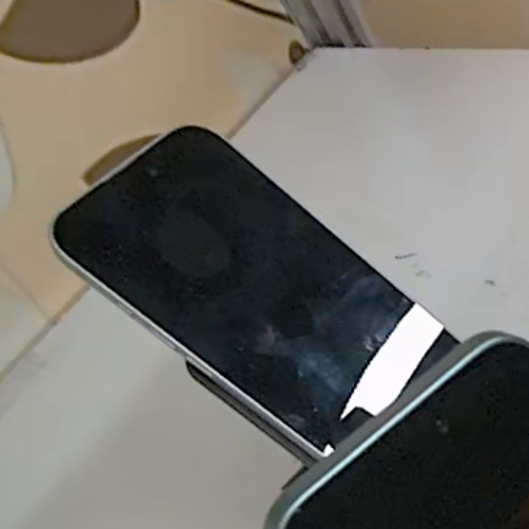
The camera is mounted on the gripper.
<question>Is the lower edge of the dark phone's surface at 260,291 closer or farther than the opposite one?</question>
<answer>Closer.</answer>
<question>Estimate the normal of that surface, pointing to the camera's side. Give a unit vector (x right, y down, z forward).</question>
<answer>x=0.08, y=-0.42, z=-0.90</answer>
